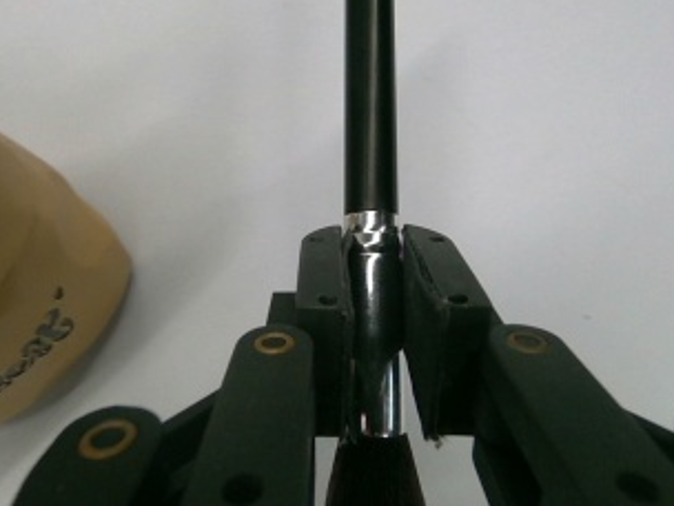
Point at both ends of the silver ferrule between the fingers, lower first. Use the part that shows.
(378, 436) and (375, 211)

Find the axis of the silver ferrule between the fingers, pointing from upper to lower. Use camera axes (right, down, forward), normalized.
[0.01, 1.00, -0.07]

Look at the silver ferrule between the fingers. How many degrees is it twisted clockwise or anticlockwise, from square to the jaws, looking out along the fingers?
0°

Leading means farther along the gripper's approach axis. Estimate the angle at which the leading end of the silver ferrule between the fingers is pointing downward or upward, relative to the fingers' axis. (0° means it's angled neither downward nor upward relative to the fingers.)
67° upward

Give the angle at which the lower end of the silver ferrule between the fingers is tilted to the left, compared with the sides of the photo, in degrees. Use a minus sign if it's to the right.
-1

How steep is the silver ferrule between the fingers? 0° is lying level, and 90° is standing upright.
10°

